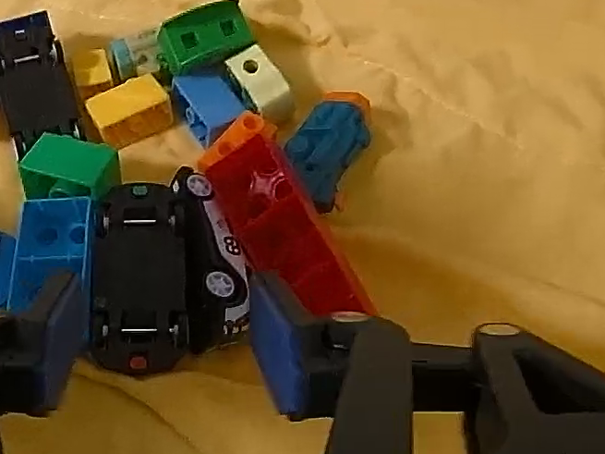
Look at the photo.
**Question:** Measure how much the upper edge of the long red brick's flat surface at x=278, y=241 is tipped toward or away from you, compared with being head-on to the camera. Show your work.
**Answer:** Normal (right, down, forward): x=-0.29, y=-0.15, z=-0.94
Result: Away by 8 deg.

